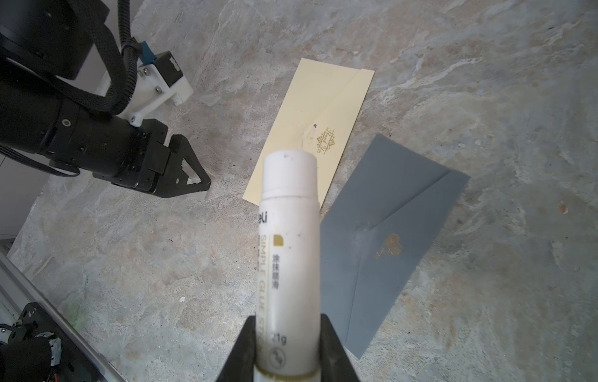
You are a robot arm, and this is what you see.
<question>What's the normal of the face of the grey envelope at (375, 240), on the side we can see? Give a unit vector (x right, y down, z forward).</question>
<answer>(-0.21, -0.29, -0.93)</answer>
